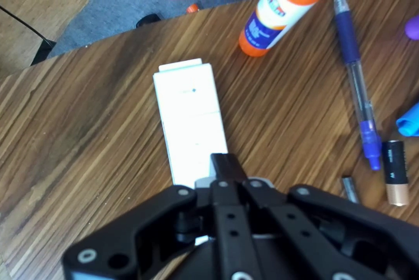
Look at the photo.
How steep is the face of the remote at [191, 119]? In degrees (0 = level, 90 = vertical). 2°
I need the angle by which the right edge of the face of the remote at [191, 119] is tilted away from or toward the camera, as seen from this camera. away from the camera by 4°
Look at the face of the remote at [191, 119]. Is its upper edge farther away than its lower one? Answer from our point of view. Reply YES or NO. YES
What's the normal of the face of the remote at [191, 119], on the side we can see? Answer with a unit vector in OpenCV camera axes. [0.14, -0.07, -0.99]
